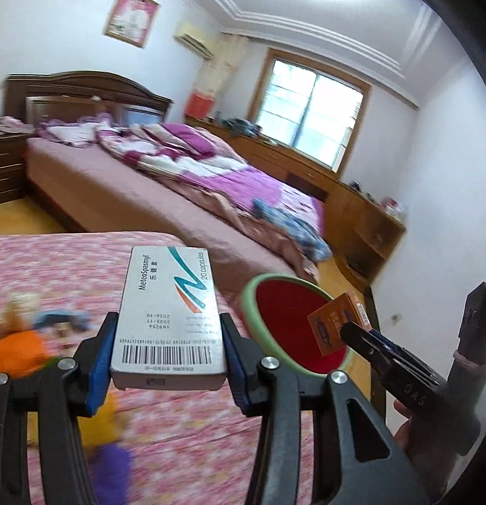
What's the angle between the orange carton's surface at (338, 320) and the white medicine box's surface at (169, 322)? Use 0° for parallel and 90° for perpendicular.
75°
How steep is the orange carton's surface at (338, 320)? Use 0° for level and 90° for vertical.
88°
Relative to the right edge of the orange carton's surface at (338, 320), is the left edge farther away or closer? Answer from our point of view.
farther away
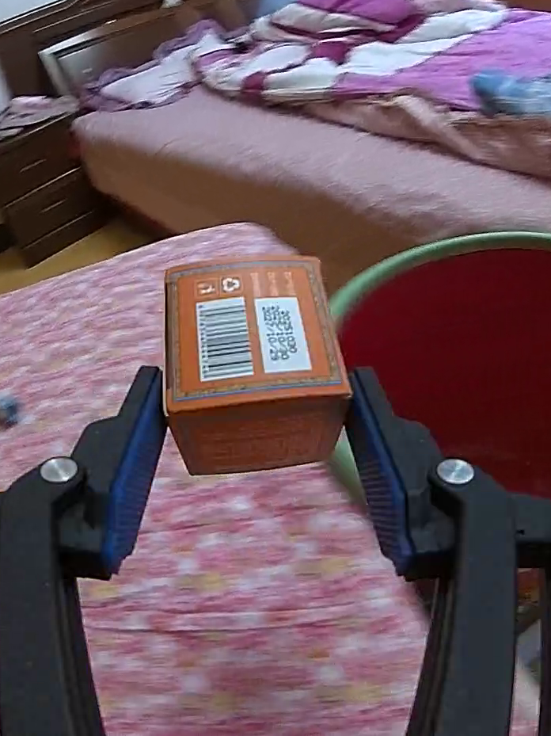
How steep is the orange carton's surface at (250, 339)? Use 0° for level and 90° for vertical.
19°
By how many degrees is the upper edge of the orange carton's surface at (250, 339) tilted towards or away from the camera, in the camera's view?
away by 32°
